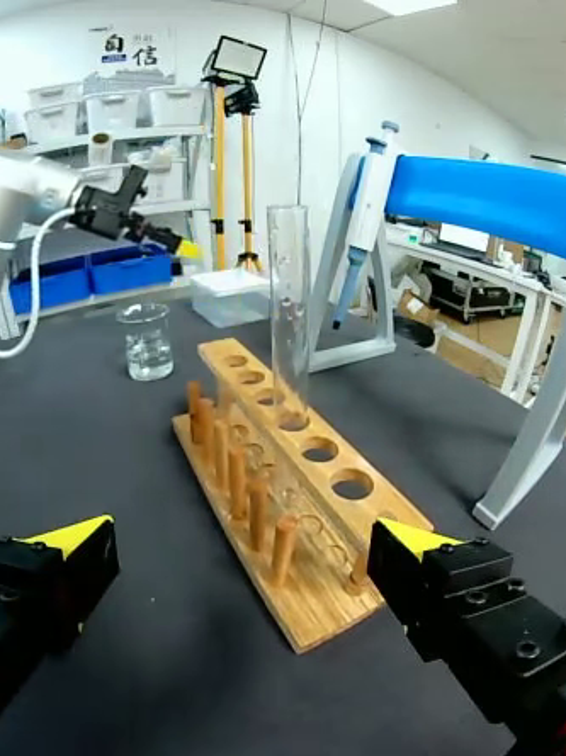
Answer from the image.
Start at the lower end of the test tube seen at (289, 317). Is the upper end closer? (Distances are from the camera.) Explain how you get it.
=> Ends: upper (287, 206); lower (289, 428)
Axis, lower to upper (right, down, forward): x=0.00, y=-0.86, z=-0.52
Result: yes
